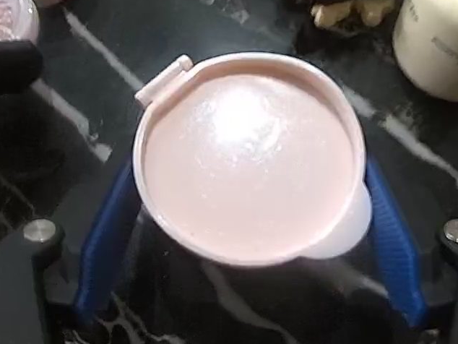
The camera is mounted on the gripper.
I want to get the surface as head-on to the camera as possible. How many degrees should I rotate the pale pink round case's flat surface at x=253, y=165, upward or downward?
Turn it down by 20 deg

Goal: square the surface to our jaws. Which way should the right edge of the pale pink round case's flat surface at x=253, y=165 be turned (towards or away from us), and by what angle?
Turn it towards us by 1 deg

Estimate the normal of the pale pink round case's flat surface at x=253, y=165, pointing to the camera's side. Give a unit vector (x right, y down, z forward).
(-0.02, -0.32, -0.95)

